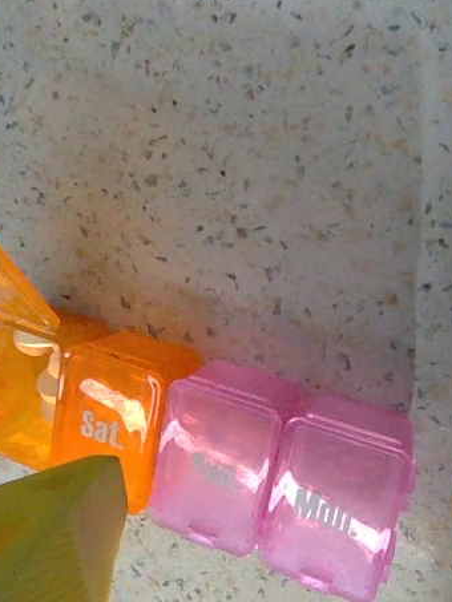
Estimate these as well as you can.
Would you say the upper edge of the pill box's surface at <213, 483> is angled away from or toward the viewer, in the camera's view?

toward

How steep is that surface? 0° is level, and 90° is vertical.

0 degrees

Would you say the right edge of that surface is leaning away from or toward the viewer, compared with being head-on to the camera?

toward

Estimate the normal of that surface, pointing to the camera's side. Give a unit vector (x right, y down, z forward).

(-0.39, 0.16, -0.91)

